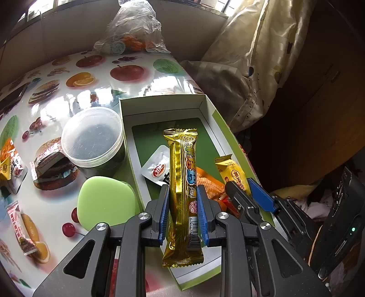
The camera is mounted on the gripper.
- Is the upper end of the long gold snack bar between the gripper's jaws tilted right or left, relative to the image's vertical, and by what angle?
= 1° right.
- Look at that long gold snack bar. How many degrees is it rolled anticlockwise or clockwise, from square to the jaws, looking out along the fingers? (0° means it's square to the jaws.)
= 1° clockwise.
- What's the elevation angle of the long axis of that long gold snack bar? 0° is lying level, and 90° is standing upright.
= 7°.
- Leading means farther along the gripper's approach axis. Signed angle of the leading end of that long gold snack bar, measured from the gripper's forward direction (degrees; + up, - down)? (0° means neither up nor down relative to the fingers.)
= 52
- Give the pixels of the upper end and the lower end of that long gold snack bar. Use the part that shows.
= 183,128 and 182,267
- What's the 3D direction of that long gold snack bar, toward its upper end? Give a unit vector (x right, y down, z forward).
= (0.01, -0.91, 0.42)
